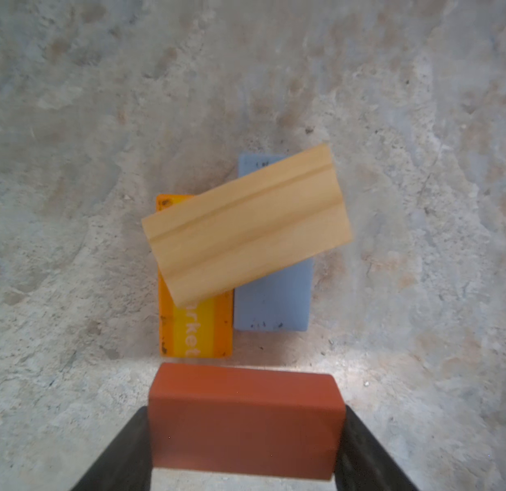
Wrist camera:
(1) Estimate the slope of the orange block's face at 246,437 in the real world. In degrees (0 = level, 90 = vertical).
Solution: 6°.
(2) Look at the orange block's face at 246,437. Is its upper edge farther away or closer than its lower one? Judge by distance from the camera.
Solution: Closer.
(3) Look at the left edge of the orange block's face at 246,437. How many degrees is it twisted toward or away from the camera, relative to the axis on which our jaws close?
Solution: Away by 2°.
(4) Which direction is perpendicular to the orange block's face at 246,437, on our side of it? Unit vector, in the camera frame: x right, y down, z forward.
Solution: x=0.02, y=0.22, z=-0.98
